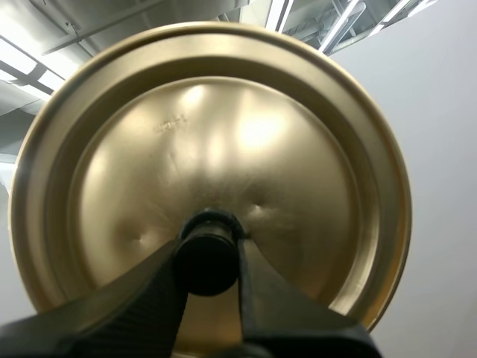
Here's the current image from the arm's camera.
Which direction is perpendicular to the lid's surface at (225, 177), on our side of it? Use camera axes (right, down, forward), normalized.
x=0.01, y=0.04, z=-1.00

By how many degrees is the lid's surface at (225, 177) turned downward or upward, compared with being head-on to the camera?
2 deg down

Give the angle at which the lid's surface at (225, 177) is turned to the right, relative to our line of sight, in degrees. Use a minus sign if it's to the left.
-2

